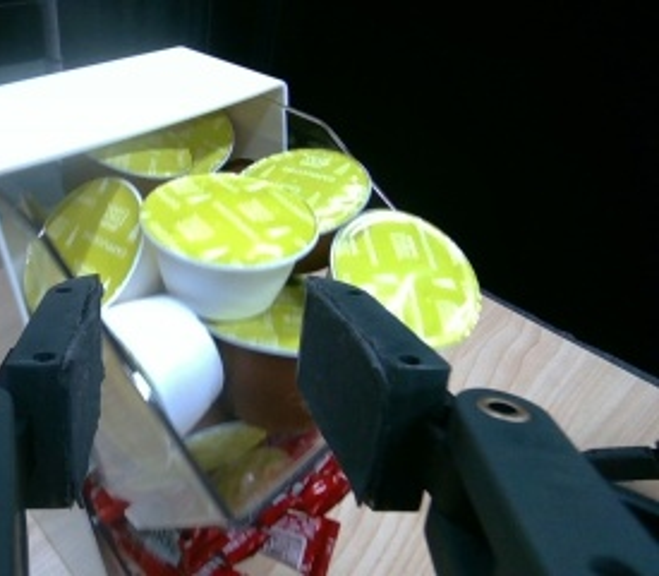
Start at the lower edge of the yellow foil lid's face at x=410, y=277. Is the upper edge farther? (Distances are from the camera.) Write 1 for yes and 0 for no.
1

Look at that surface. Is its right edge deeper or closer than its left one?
deeper

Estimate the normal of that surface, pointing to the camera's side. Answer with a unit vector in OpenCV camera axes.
x=0.43, y=-0.39, z=-0.82

